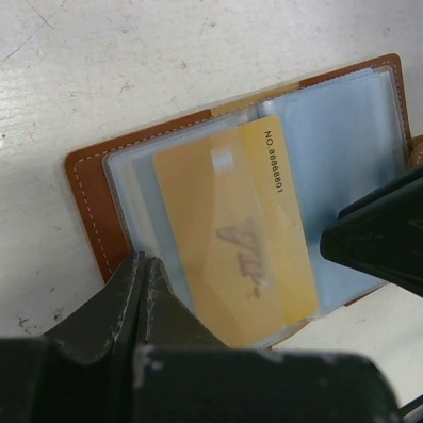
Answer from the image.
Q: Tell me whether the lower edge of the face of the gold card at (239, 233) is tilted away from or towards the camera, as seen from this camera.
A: Away.
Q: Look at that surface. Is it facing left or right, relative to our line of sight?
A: Right.
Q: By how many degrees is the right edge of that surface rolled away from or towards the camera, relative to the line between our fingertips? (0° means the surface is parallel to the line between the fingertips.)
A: Away by 18°.
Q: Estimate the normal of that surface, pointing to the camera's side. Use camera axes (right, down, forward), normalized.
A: [0.41, 0.09, -0.91]
